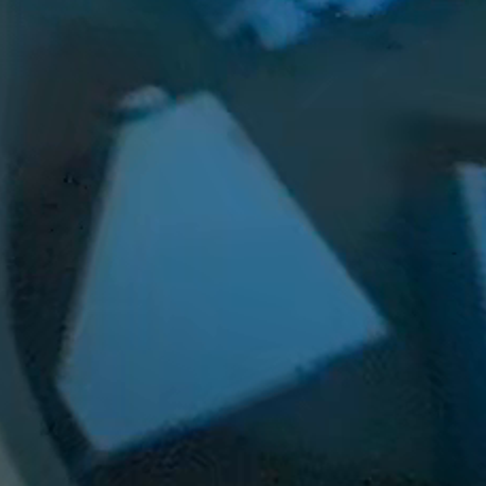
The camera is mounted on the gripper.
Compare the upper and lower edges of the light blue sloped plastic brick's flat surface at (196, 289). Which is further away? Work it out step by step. Normal (right, down, forward): x=0.34, y=-0.29, z=-0.89
Result: The upper edge.
